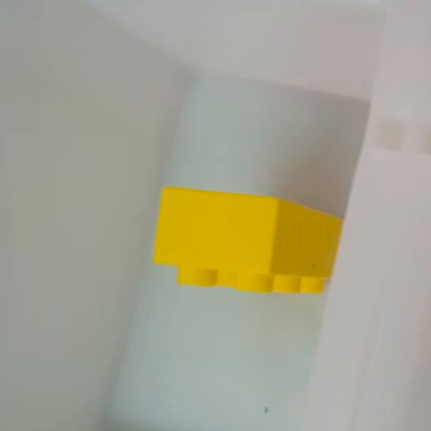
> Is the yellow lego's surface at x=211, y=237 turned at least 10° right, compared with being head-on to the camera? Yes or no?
No.
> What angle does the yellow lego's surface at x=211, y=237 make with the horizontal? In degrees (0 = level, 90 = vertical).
3°.
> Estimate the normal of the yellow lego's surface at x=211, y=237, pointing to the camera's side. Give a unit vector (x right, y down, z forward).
[-0.53, -0.10, -0.84]
